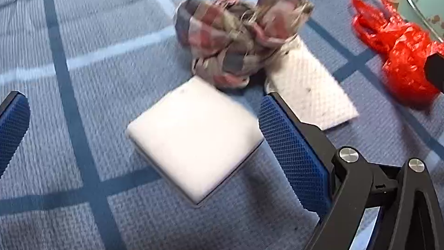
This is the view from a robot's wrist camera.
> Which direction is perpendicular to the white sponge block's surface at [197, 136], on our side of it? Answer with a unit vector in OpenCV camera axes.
[0.13, -0.49, -0.86]
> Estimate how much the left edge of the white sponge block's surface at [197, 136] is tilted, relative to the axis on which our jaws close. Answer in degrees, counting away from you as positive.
5
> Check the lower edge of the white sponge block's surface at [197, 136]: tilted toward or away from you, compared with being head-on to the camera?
toward me
